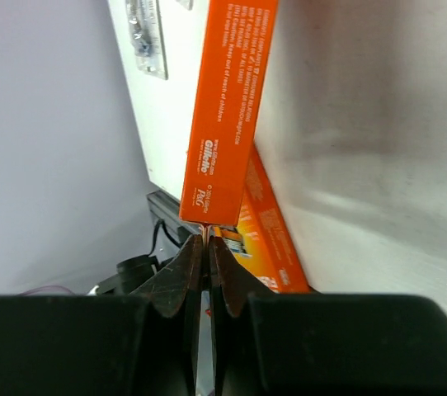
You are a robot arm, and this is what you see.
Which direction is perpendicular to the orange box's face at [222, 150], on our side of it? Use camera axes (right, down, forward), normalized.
[0.05, 0.22, -0.97]
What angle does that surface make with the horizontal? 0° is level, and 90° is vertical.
65 deg
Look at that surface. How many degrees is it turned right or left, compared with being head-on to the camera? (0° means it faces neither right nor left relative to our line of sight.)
3 deg right
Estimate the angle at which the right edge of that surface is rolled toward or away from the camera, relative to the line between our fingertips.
0 deg
